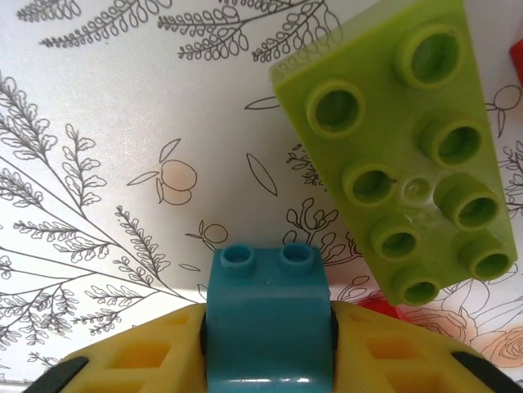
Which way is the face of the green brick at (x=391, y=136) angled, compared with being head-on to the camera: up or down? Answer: Down.
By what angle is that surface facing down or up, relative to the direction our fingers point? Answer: Down by 5 deg.
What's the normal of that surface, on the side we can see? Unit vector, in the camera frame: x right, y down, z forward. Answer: x=0.02, y=0.49, z=-0.87
